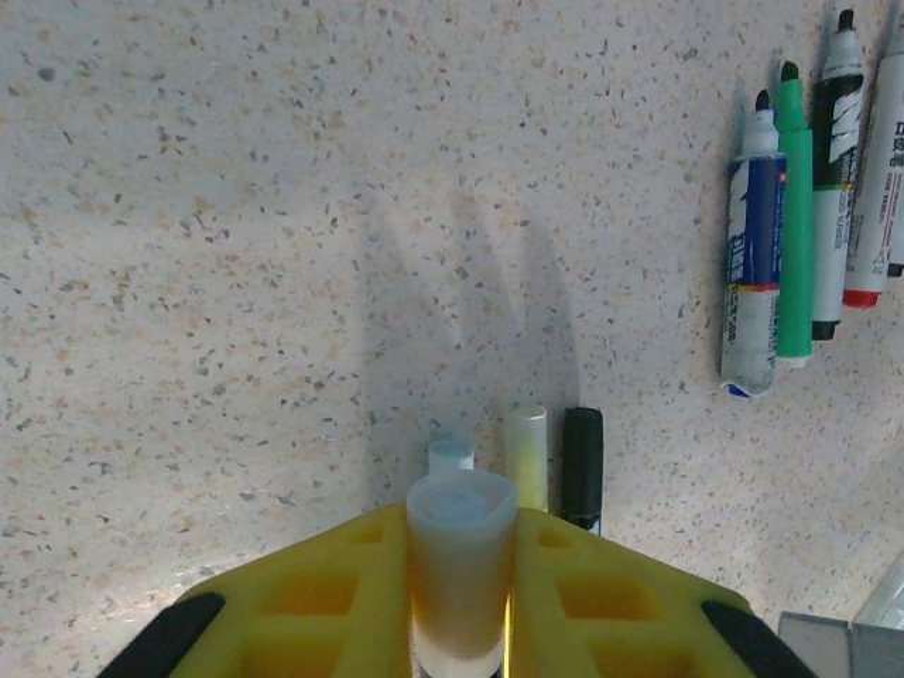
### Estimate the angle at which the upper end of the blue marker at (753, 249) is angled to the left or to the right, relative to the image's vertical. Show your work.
Ends: upper (762, 91); lower (745, 396)
Result: To the right by 3 degrees.

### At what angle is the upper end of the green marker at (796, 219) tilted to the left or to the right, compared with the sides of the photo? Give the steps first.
Ends: upper (795, 60); lower (797, 366)
Result: 0 degrees.

